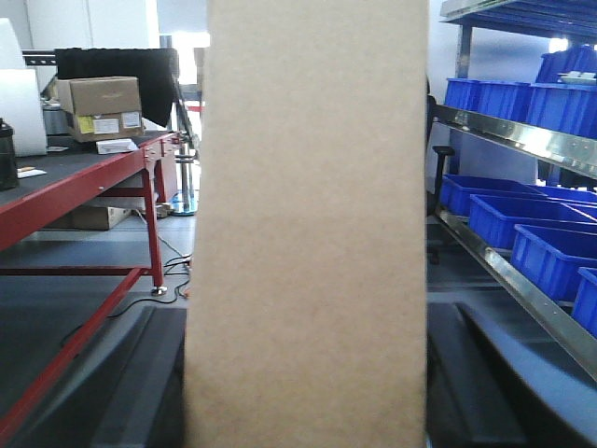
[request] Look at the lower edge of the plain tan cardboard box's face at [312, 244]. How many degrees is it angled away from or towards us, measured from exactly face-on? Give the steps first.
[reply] Normal (right, down, forward): (-0.02, -0.04, -1.00)
Result: 0°
